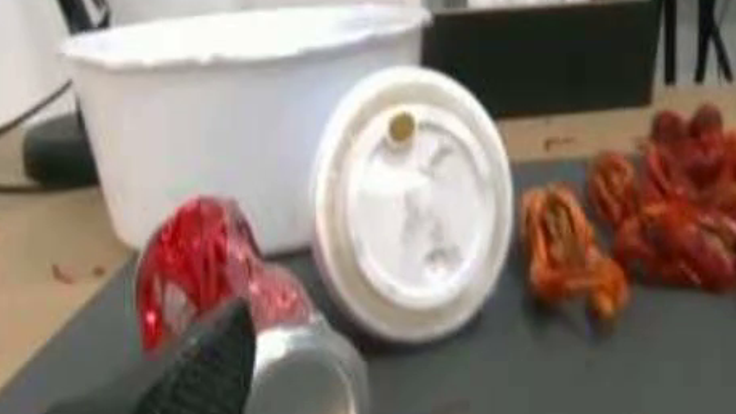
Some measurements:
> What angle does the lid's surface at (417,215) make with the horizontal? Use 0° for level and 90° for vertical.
76 deg
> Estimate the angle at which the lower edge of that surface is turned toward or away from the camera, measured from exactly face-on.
toward the camera by 1 deg
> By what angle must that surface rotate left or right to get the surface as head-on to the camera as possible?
turn it left by 13 deg
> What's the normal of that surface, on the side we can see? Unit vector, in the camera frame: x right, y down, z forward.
x=0.17, y=-0.02, z=-0.99
